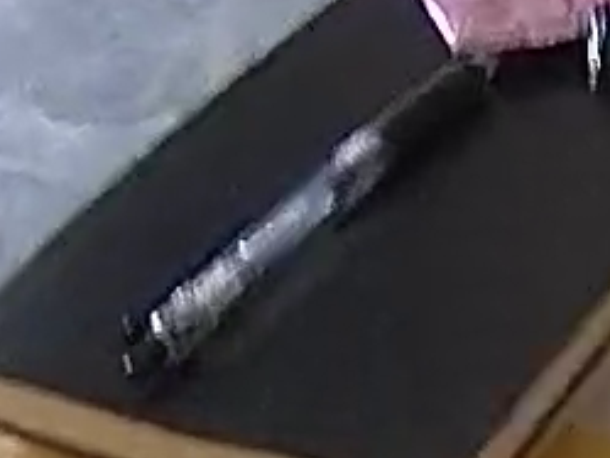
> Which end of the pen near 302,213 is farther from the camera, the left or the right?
Right
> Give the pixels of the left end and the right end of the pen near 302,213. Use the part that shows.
126,370 and 486,65
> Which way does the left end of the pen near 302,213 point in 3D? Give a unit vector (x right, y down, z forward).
(-0.60, 0.49, -0.63)
